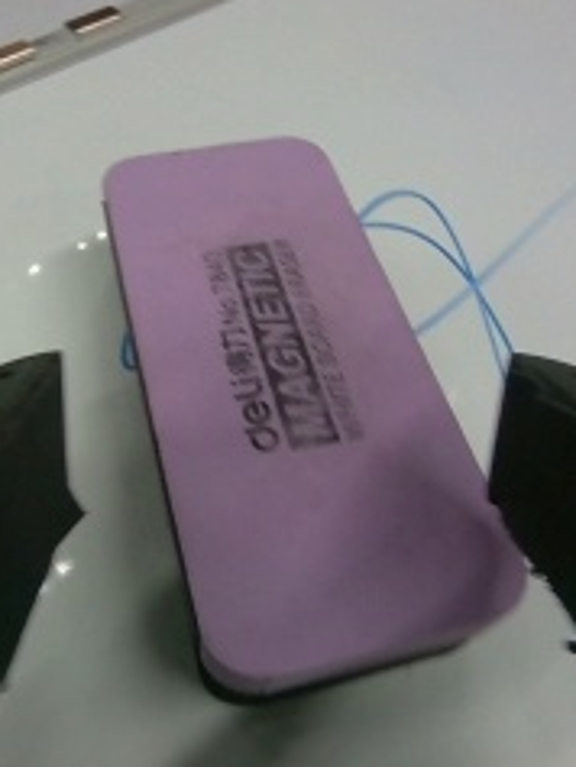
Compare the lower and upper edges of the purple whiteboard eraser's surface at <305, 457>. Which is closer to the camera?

The lower edge

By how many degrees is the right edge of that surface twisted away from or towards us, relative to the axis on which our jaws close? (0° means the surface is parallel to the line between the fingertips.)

Away from us by 3 degrees

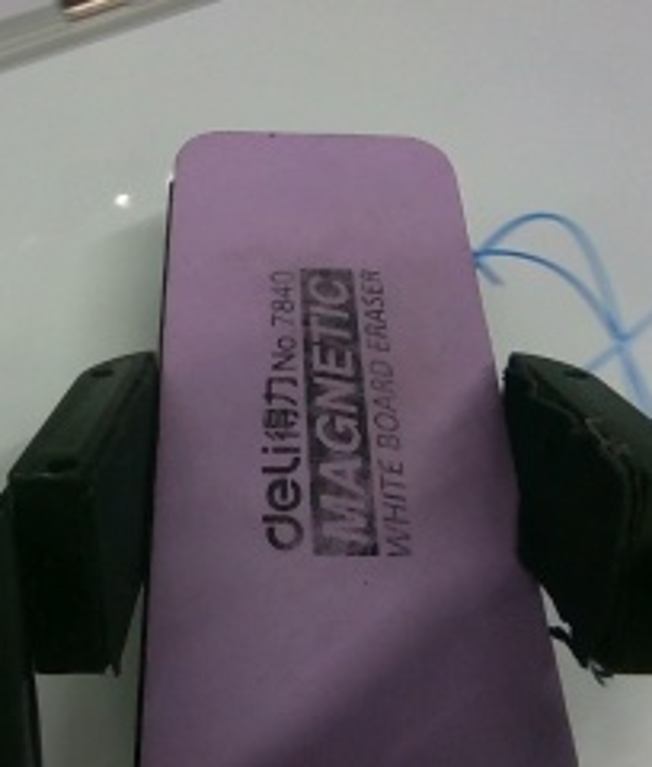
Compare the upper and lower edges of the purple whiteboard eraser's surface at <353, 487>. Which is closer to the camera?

The lower edge

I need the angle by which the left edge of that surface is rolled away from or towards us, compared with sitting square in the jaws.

Towards us by 3 degrees

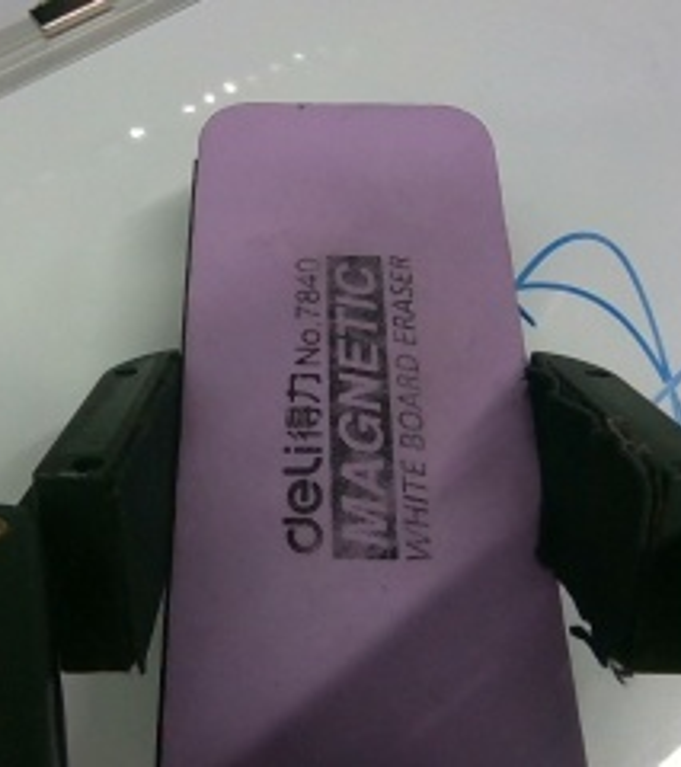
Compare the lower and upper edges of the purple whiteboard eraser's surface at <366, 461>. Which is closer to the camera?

The lower edge

